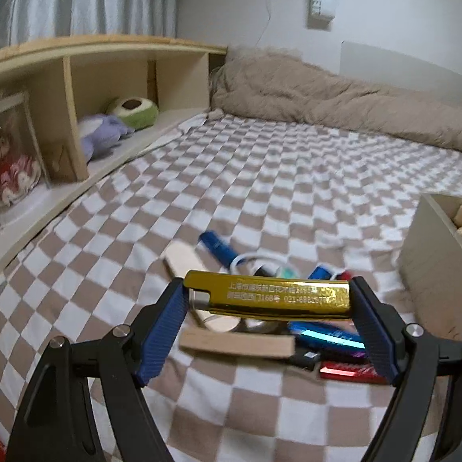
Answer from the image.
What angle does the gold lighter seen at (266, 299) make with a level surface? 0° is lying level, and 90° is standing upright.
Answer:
3 deg
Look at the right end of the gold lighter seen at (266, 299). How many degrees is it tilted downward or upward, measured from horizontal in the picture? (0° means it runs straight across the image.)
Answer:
4 deg down
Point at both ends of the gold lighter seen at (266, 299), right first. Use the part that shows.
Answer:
(350, 301) and (182, 289)
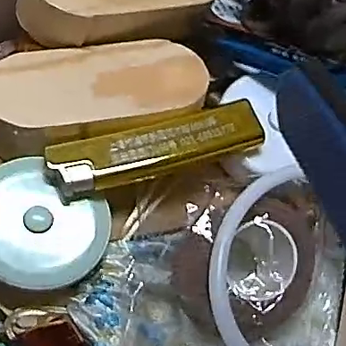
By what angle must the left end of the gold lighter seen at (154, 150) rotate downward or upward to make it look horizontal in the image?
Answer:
turn it 16 deg up
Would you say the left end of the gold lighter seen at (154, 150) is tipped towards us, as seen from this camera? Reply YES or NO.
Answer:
YES
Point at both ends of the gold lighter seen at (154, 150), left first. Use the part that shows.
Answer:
(47, 176) and (259, 118)
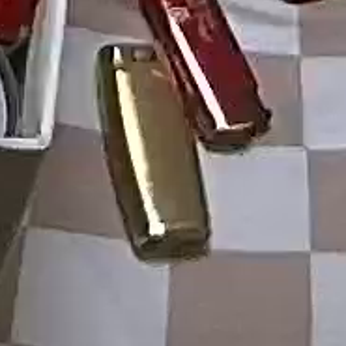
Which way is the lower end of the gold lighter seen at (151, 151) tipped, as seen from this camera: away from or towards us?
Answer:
towards
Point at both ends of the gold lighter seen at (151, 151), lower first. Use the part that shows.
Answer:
(176, 259) and (125, 41)
